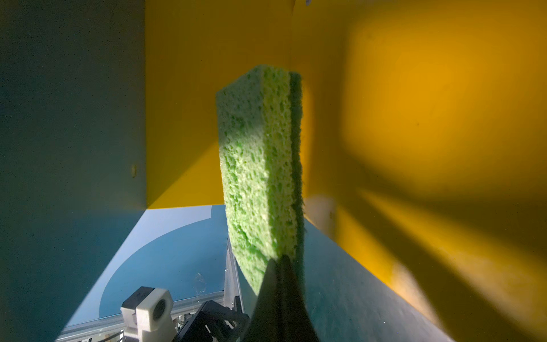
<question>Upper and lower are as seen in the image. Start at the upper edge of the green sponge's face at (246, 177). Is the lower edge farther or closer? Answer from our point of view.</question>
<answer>Farther.</answer>
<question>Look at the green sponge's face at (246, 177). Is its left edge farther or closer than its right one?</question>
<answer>Farther.</answer>
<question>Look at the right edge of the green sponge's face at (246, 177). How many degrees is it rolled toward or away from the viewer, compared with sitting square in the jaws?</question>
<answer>55 deg toward the viewer.</answer>
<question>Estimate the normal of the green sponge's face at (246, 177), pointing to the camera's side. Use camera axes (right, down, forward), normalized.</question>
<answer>x=-0.82, y=0.12, z=-0.56</answer>
